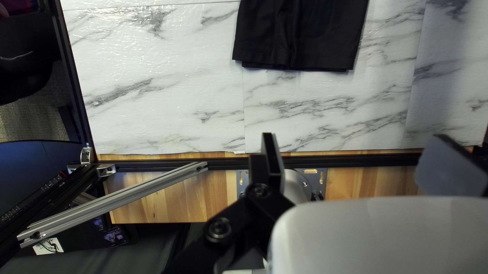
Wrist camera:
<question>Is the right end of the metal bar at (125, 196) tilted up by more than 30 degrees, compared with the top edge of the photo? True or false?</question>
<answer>false</answer>
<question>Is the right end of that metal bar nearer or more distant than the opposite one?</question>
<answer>more distant</answer>
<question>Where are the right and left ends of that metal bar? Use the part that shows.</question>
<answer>(207, 164) and (17, 238)</answer>
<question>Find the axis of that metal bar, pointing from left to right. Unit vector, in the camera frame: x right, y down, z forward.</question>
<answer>[0.74, -0.26, 0.62]</answer>
